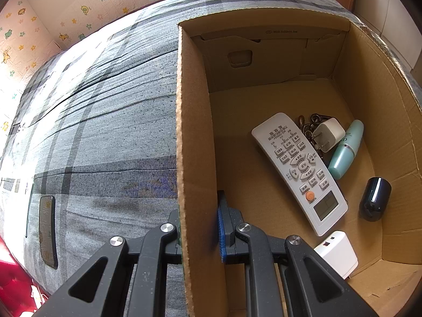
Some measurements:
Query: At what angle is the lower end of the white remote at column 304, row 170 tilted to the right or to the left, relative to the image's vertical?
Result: 33° right
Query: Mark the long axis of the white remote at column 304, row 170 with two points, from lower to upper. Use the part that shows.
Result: column 335, row 226 and column 265, row 118
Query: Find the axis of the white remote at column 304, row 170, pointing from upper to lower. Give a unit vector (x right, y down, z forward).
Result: x=0.51, y=0.81, z=-0.29
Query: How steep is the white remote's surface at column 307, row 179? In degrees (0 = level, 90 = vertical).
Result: 8°
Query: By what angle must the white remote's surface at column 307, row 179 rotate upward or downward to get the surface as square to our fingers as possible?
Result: turn it 32° down
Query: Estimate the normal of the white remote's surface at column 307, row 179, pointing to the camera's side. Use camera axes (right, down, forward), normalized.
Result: x=-0.16, y=-0.24, z=-0.96
